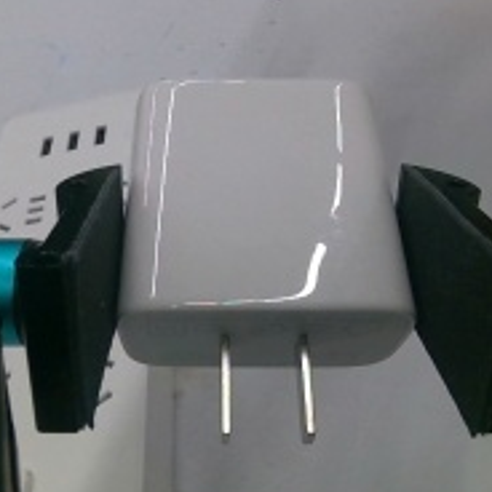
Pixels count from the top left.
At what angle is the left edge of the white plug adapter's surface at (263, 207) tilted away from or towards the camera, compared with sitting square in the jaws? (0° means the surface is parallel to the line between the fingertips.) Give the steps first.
Normal (right, down, forward): (0.05, -0.51, -0.86)
Line between the fingertips: (1.00, 0.00, 0.06)
Result: 0°
